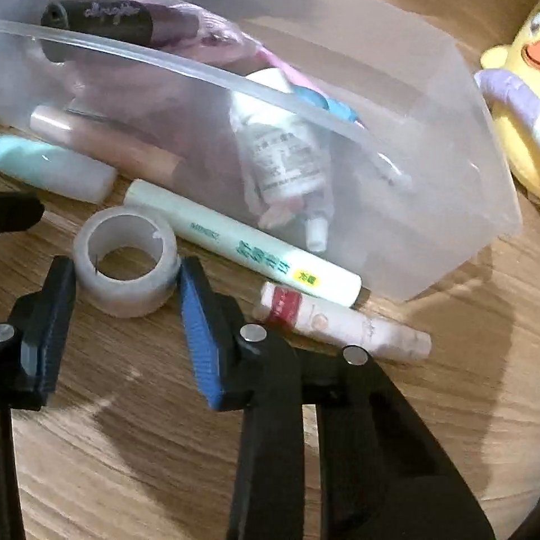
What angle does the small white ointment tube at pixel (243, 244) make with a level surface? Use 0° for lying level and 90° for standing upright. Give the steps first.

Ends: right (356, 299); left (128, 188)
Axis, left to right (right, down, forward): [0.89, 0.44, 0.09]
Up: [0.29, -0.41, -0.86]
Result: 0°

